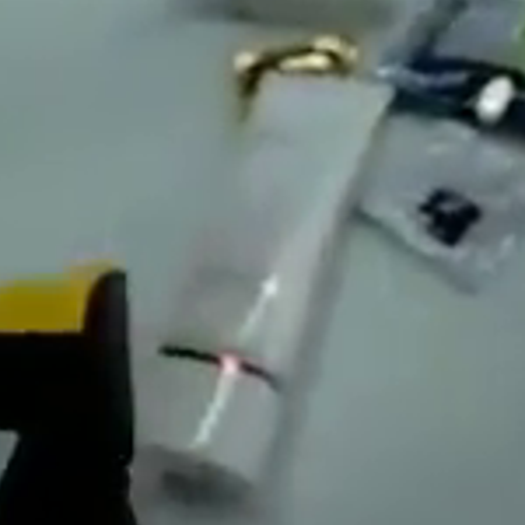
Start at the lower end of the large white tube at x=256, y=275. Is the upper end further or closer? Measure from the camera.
further
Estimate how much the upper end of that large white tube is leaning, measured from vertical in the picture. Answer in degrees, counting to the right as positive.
19
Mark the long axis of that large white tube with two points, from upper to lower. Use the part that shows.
x=333, y=64 and x=189, y=486
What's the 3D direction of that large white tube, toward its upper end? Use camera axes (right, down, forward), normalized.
(0.28, -0.76, 0.58)
